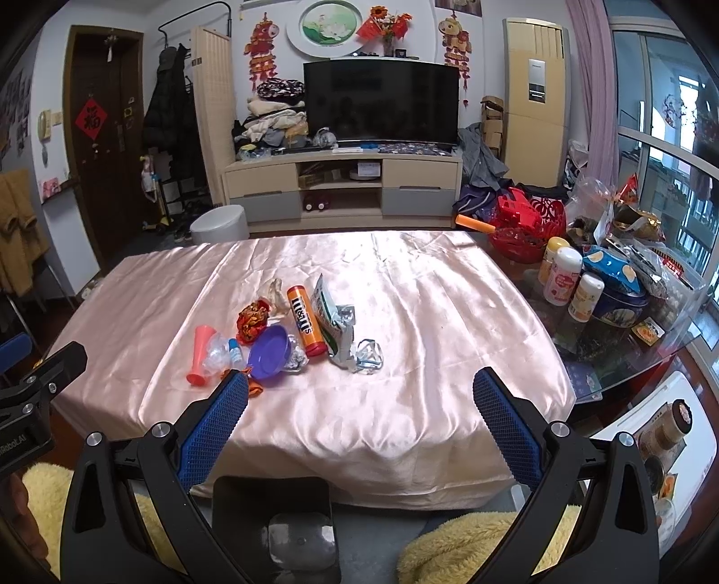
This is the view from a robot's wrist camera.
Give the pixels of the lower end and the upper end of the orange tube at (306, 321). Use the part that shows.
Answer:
(318, 355) and (293, 286)
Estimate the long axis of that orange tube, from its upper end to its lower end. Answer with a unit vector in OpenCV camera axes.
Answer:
[0.39, 0.82, -0.42]
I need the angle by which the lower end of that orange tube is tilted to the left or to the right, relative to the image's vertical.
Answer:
20° right
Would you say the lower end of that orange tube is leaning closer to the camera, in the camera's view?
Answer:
yes
